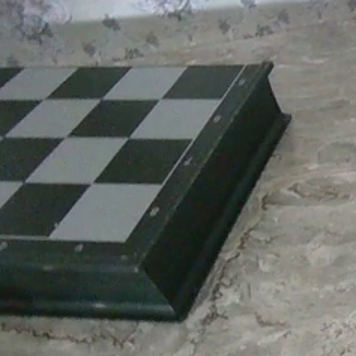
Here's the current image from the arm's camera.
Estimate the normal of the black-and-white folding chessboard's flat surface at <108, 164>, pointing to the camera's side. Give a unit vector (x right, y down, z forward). x=-0.37, y=-0.75, z=-0.54
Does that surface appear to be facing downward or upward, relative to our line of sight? Up
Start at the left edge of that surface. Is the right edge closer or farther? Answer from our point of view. Closer
